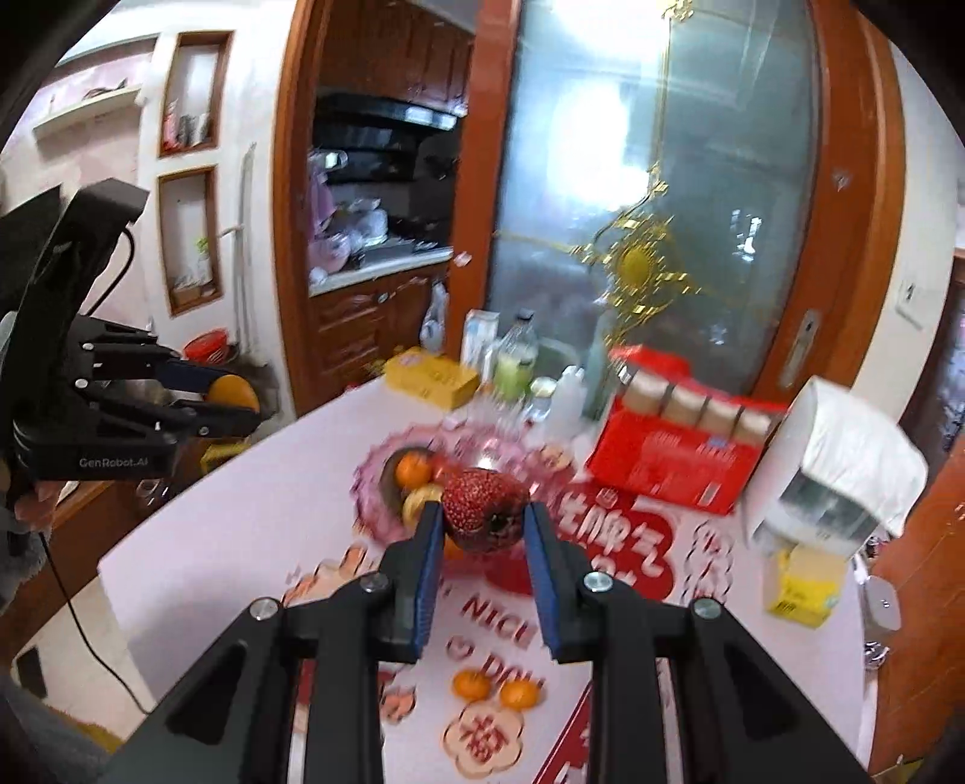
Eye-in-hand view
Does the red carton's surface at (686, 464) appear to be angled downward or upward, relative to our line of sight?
Downward.
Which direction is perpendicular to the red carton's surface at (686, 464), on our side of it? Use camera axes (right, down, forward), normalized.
x=-0.30, y=0.40, z=-0.86
